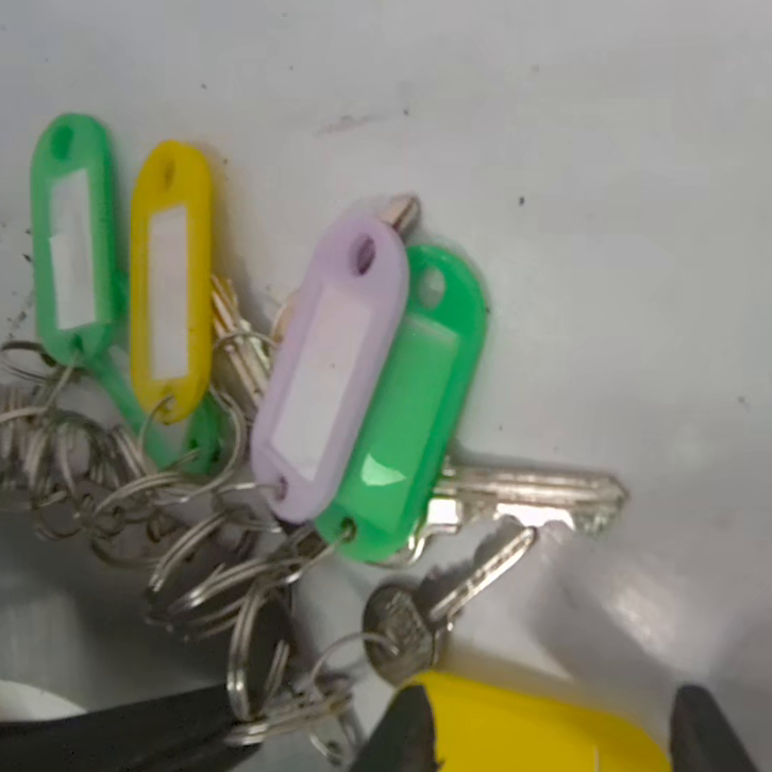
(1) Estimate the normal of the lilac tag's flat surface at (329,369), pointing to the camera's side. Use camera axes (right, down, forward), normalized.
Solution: x=-0.61, y=0.10, z=-0.78
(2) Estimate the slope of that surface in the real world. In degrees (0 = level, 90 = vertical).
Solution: 4°
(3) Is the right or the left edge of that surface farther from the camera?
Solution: The left edge
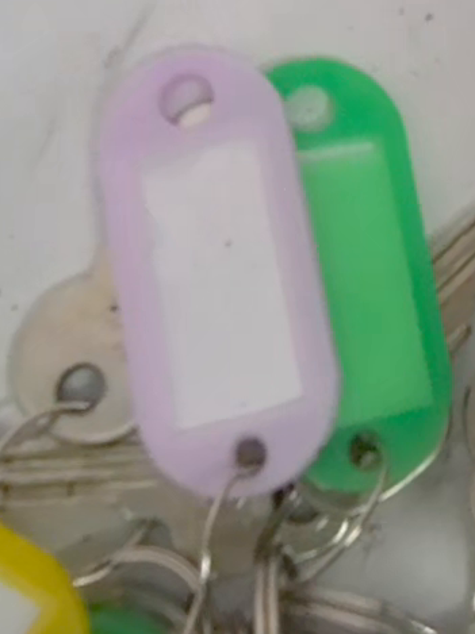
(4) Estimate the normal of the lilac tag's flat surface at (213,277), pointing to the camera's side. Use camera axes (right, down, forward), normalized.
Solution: x=-0.18, y=-0.11, z=-0.98
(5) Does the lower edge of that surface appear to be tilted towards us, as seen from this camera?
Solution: Yes
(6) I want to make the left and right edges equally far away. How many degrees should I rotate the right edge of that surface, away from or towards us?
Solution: Turn it away from us by 12°
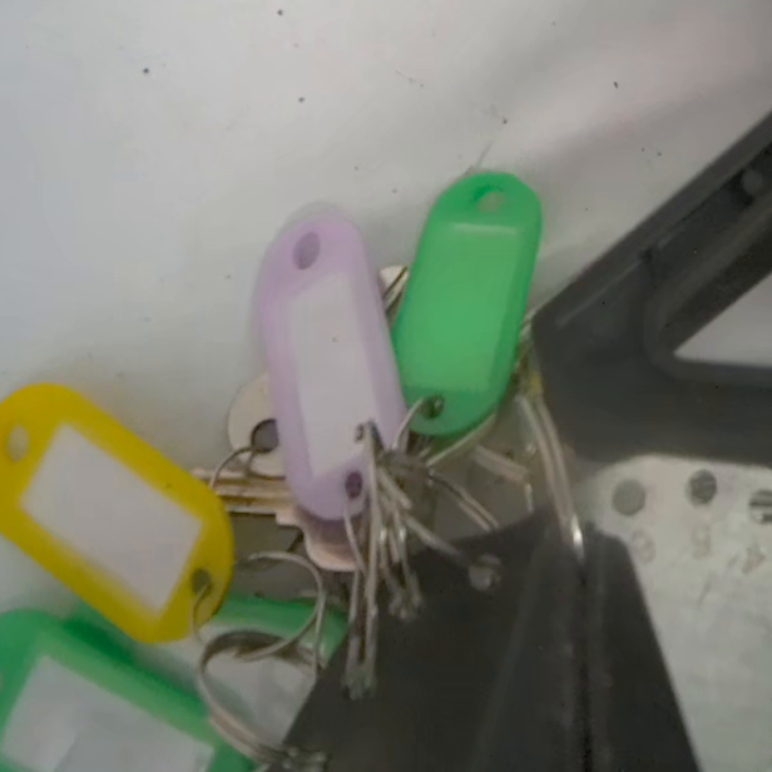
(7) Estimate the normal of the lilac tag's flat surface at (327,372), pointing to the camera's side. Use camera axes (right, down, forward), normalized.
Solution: x=-0.29, y=-0.14, z=-0.95
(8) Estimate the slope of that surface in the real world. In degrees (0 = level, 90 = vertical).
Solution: 17°
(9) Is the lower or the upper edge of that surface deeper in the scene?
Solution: The upper edge
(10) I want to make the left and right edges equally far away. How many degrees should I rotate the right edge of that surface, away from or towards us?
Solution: Turn it away from us by 21°
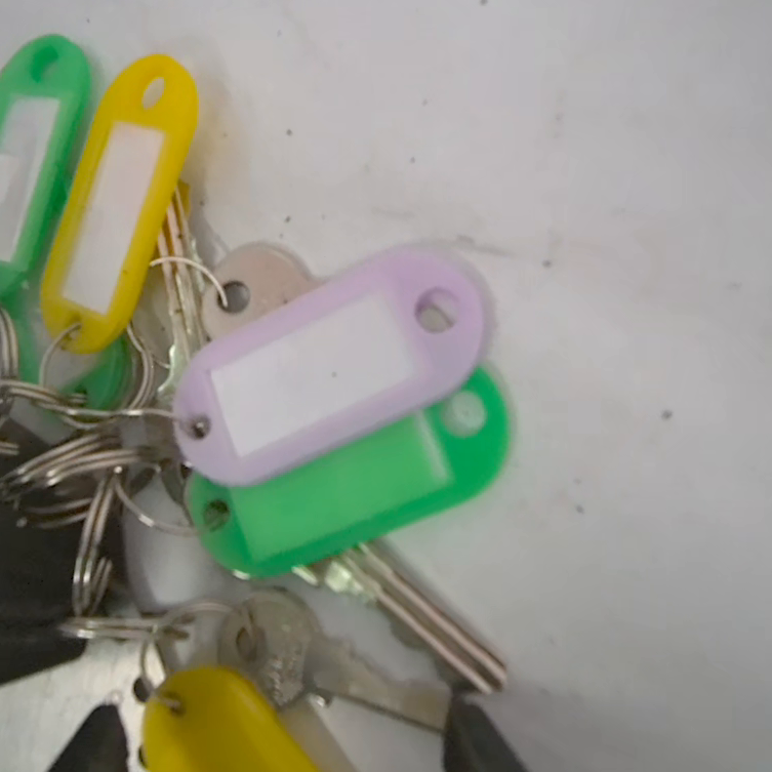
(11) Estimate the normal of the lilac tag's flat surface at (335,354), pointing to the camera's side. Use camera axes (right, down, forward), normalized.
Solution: x=-0.12, y=-0.28, z=-0.95
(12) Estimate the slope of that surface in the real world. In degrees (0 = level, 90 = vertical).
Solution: 13°
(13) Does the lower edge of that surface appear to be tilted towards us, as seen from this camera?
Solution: Yes
